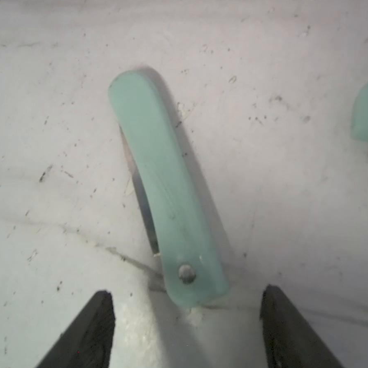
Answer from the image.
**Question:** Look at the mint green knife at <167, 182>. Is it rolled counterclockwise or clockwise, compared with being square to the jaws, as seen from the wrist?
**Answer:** counterclockwise

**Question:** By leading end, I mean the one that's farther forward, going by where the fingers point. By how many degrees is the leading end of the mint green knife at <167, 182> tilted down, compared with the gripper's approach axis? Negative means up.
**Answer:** -44

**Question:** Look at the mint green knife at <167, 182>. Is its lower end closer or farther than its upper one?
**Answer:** closer

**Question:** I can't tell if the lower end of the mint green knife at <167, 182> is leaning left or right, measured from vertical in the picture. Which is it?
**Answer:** right

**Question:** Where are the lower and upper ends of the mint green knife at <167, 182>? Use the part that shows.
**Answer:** <207, 304> and <130, 70>

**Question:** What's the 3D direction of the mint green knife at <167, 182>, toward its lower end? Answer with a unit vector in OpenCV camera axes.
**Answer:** (0.35, 0.92, -0.20)

